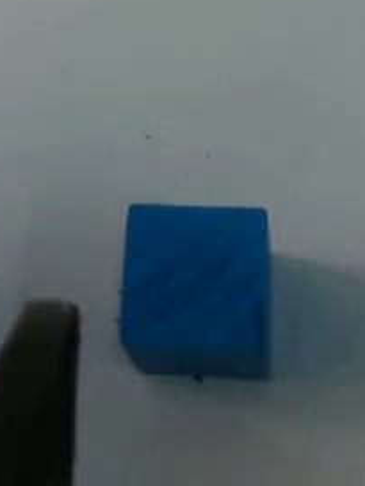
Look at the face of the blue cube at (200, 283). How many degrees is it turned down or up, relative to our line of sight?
up by 17 degrees

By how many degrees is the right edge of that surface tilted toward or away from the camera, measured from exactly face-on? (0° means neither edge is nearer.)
toward the camera by 5 degrees

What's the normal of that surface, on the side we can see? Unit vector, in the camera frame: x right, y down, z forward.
(-0.10, -0.33, -0.94)

